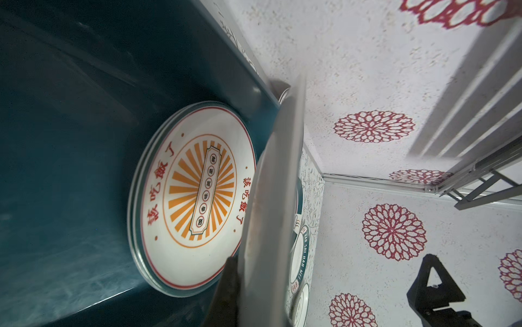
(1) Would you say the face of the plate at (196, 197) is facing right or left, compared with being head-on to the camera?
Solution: Right
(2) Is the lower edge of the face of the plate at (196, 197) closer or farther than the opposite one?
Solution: Farther
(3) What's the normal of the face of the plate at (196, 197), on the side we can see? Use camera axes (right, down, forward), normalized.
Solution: (0.89, 0.10, -0.44)
